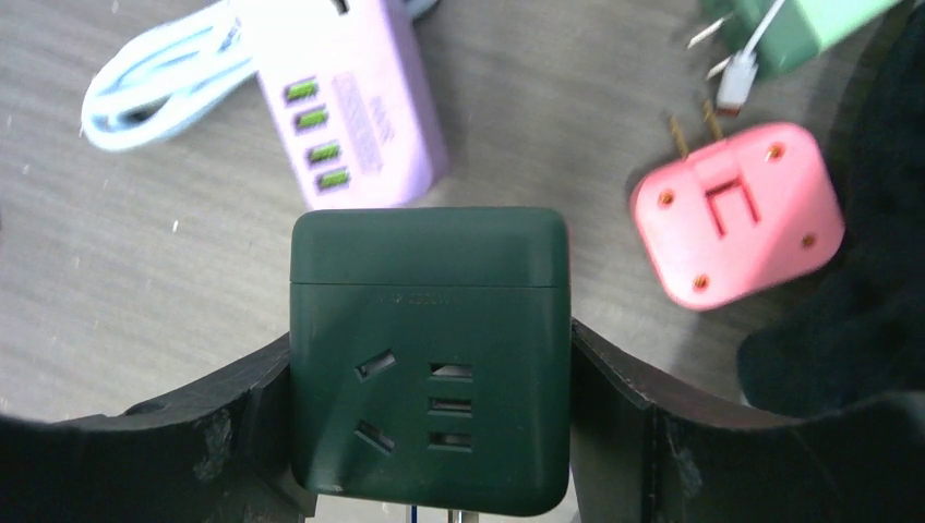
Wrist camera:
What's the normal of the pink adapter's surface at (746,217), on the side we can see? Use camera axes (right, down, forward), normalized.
x=-0.24, y=0.18, z=-0.96
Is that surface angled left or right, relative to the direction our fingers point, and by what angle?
18° left.
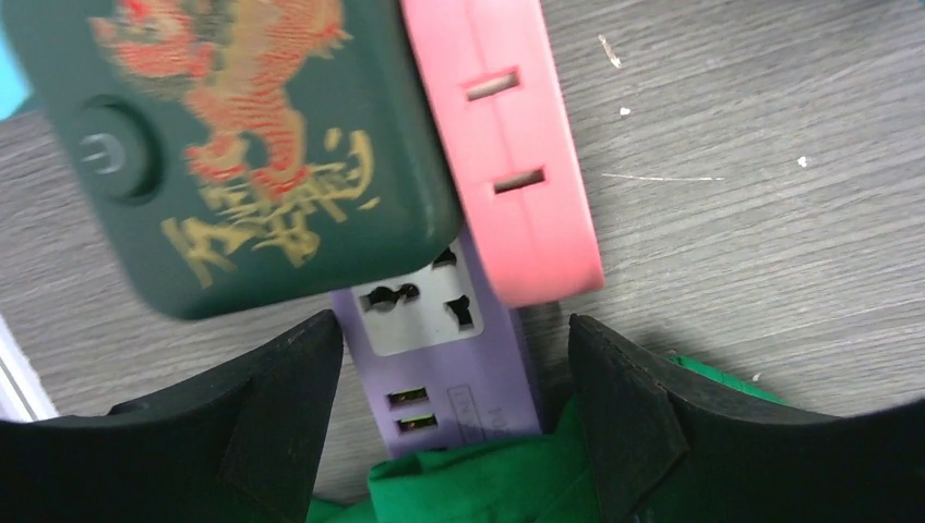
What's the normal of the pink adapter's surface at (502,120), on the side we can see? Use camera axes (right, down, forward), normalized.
x=-0.15, y=0.33, z=-0.93
